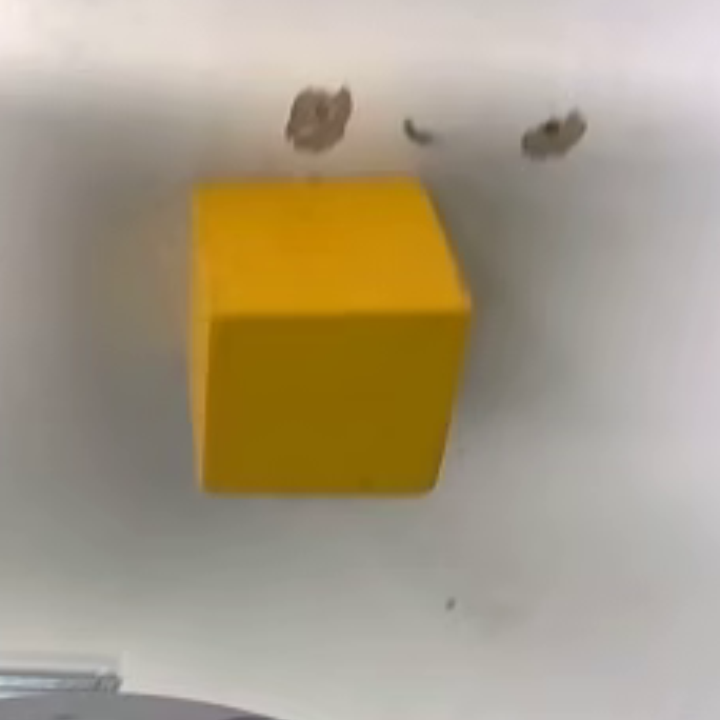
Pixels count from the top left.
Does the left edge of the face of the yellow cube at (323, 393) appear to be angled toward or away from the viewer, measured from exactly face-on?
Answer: toward the viewer
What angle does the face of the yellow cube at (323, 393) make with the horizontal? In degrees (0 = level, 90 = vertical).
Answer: 4°
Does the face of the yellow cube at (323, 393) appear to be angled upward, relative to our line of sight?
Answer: no
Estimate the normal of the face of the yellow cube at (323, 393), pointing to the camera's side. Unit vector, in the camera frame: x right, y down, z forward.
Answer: x=0.20, y=0.58, z=-0.79
